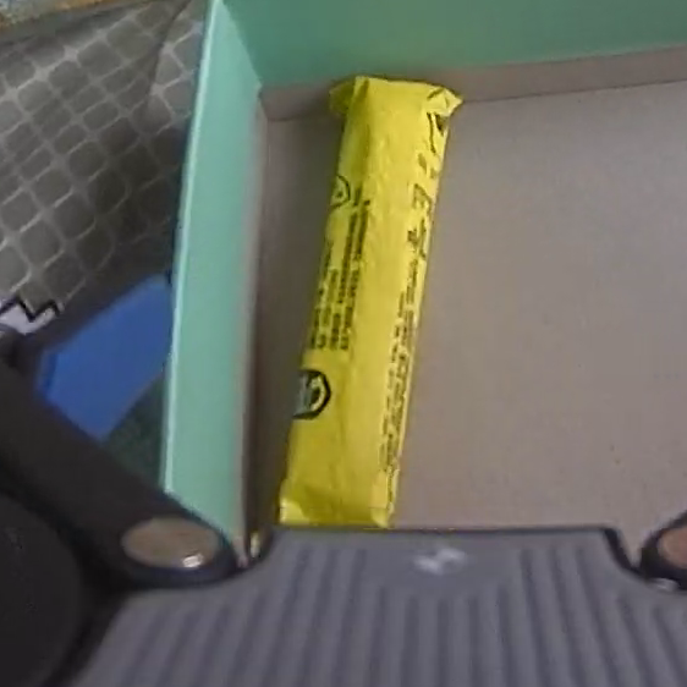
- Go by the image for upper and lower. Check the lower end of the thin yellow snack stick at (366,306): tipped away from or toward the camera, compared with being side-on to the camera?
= Toward the camera
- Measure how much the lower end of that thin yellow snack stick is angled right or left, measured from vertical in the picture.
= Left by 10°
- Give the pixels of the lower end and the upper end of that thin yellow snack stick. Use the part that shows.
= (328,531) and (406,81)
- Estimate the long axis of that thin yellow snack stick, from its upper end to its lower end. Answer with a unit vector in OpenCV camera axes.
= [-0.17, 0.94, -0.31]
